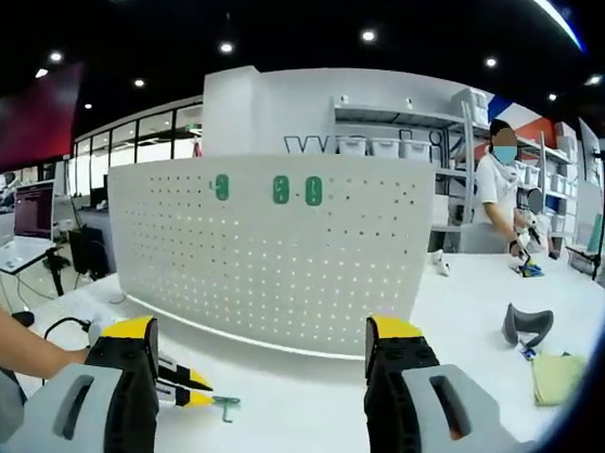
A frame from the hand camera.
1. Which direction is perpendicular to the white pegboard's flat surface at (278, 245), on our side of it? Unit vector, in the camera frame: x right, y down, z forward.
x=-0.17, y=0.20, z=-0.96
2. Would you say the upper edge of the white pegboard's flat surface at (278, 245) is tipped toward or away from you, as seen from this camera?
toward me
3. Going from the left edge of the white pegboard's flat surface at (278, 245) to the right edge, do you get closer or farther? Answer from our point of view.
closer
